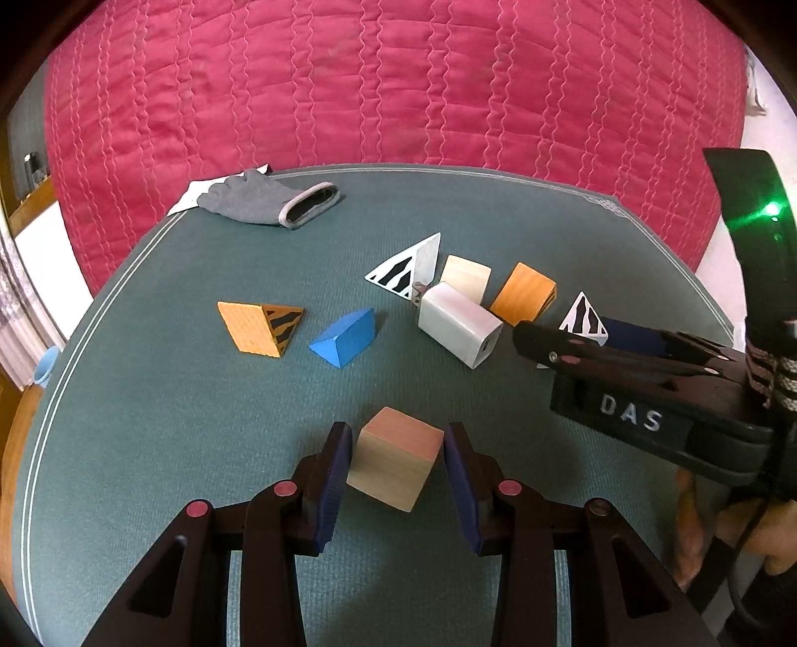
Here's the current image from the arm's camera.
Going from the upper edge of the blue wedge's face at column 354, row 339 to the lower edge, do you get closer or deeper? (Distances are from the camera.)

Deeper

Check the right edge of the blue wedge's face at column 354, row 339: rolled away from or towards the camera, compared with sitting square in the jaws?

Away

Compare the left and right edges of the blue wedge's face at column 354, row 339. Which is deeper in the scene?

Right

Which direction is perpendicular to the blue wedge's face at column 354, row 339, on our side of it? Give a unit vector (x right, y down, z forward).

(0.79, 0.45, -0.42)

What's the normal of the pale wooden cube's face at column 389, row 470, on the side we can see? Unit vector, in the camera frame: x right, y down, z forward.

(-0.35, 0.18, -0.92)

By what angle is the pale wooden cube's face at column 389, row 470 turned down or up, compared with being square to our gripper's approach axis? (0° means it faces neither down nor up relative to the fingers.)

Down by 1 deg

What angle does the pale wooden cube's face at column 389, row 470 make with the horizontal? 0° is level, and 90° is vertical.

59 deg

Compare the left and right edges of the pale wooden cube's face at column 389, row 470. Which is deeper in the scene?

Left

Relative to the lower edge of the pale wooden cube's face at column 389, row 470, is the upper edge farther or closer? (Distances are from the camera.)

Closer

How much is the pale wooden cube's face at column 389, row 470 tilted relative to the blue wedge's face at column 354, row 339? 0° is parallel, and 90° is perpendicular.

79 deg

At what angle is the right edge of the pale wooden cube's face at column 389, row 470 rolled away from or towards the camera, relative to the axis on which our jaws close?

Towards by 21 deg

